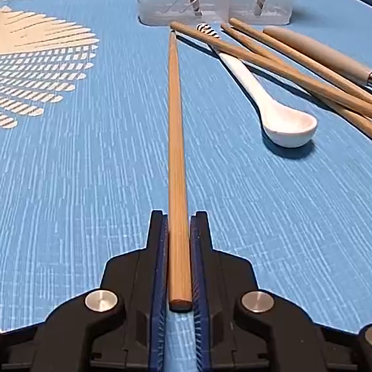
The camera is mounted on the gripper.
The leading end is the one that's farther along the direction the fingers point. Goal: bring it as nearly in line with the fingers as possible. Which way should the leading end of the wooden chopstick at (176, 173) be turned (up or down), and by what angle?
Turn it 14 deg down
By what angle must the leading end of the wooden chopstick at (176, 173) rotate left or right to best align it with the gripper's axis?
Turn it 1 deg right
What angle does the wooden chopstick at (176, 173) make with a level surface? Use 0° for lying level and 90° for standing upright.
2 deg
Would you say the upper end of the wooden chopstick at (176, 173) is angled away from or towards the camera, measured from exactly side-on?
Away
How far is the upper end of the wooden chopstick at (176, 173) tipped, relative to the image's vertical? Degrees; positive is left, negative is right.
2
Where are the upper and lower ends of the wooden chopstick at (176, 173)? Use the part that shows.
(172, 32) and (181, 312)
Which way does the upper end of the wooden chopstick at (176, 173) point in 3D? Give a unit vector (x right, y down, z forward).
[-0.04, -0.62, 0.78]
